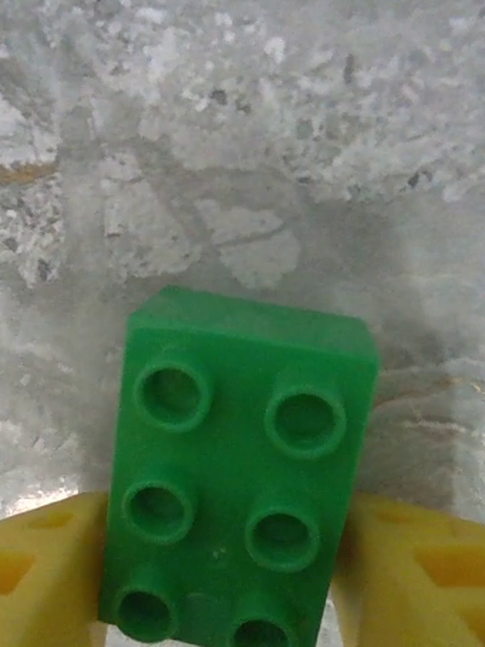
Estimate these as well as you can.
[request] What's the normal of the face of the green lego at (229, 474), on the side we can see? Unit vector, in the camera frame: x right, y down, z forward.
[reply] (-0.09, 0.27, -0.96)
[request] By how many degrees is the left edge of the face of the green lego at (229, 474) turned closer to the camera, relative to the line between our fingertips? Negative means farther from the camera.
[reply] -7
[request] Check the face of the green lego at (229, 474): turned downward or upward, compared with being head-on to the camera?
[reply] Down
